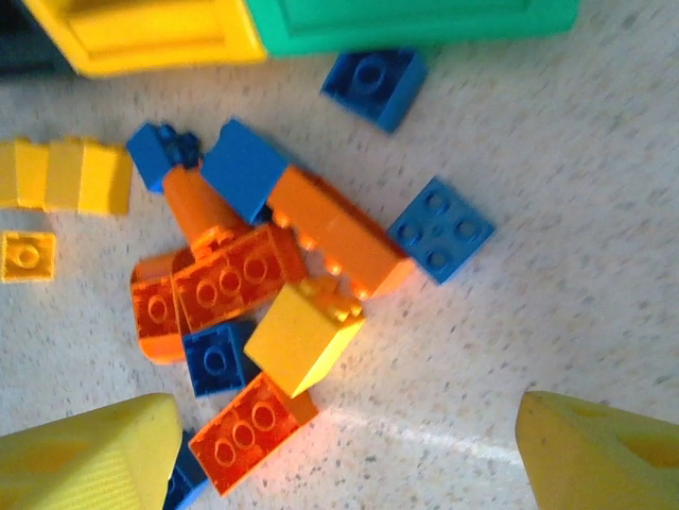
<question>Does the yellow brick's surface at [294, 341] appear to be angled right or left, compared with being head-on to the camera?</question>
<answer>Left</answer>
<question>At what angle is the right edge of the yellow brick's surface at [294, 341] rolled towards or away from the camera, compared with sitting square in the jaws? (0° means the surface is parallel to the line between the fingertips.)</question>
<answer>23 degrees towards</answer>
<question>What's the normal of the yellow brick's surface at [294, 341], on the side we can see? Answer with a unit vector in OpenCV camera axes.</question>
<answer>(-0.40, 0.00, -0.92)</answer>
